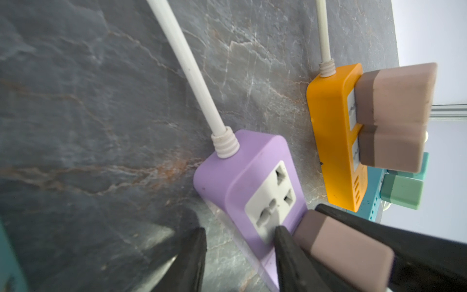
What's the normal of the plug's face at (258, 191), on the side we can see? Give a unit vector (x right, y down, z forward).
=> x=0.61, y=0.13, z=-0.78
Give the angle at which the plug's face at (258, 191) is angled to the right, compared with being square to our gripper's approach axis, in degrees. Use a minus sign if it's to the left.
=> 39
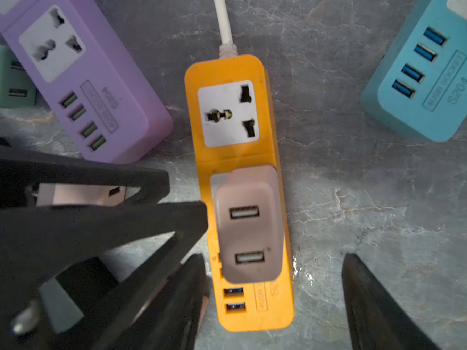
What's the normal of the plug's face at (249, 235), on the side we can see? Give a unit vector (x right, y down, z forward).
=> x=-0.21, y=0.20, z=-0.96
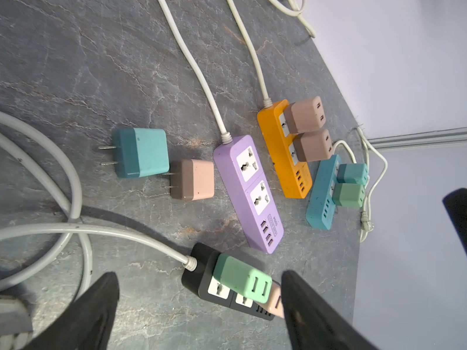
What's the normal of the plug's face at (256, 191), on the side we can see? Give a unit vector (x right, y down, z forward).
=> x=0.74, y=-0.02, z=-0.68
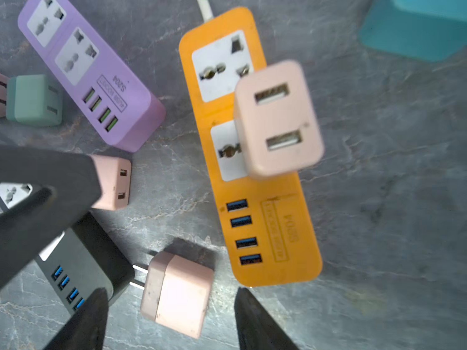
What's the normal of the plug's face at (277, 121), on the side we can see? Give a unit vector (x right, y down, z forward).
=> x=-0.03, y=-0.05, z=-1.00
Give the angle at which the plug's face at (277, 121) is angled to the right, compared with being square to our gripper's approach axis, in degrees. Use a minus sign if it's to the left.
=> -21
